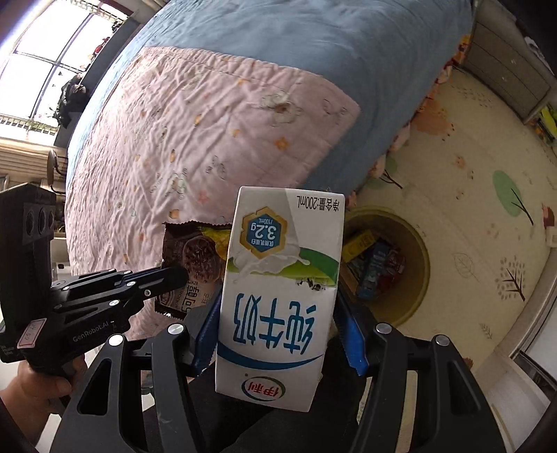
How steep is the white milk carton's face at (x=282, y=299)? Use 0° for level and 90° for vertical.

16°

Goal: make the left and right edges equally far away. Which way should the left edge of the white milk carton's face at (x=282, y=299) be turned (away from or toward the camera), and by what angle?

turn it toward the camera by 8°

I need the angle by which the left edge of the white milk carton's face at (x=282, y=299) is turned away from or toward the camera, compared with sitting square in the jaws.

away by 10°

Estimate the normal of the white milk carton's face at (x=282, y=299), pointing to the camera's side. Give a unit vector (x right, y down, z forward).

(-0.17, -0.21, -0.96)

